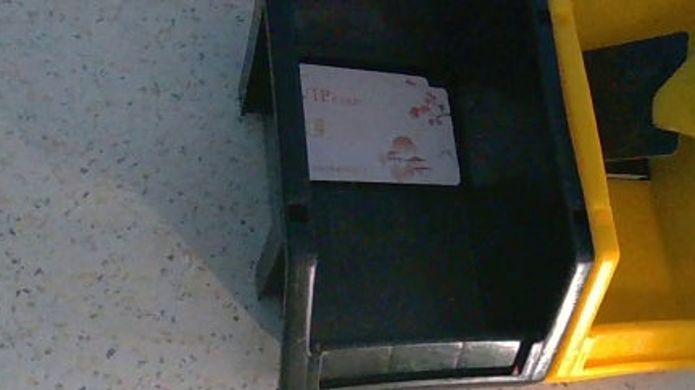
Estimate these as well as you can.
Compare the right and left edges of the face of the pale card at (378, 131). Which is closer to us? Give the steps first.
Normal (right, down, forward): [0.26, -0.44, -0.86]
Result: Left.
